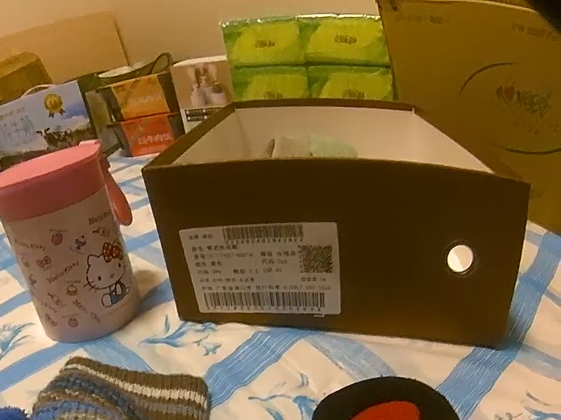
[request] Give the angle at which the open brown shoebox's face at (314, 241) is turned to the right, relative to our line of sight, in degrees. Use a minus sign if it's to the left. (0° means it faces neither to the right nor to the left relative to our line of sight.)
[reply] -2
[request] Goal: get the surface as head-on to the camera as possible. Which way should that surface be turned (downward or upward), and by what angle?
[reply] turn it up by 25°
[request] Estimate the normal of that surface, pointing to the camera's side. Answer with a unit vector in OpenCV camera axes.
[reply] x=-0.08, y=0.35, z=-0.93
